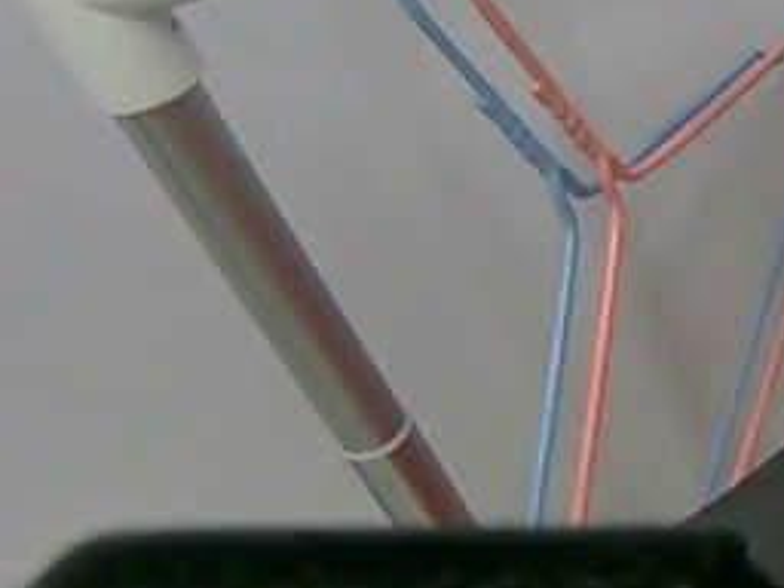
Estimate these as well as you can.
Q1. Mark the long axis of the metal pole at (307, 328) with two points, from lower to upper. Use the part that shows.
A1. (447, 540) and (159, 101)

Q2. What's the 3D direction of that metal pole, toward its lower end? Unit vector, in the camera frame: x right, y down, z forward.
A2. (0.39, 0.72, 0.58)

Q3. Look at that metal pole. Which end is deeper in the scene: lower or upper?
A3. The lower end

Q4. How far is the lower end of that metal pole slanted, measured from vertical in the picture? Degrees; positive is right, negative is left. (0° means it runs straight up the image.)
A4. 33

